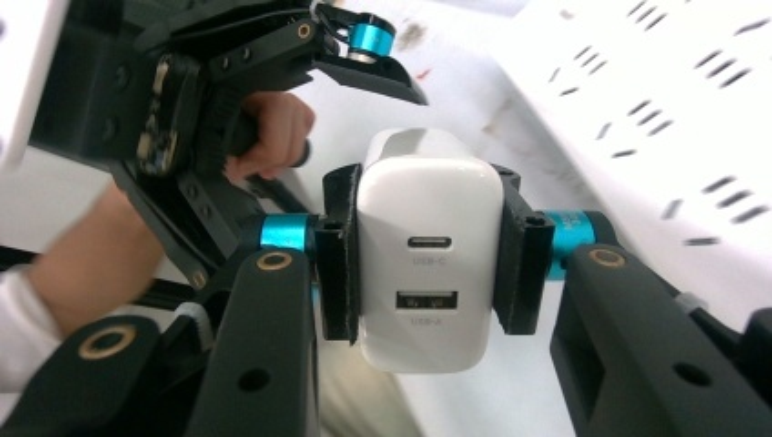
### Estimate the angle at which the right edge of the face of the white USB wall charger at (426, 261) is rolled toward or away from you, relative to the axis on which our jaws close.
toward by 1 degree

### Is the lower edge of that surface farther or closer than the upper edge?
farther

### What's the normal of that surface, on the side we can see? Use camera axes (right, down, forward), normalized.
(-0.01, 0.29, -0.96)

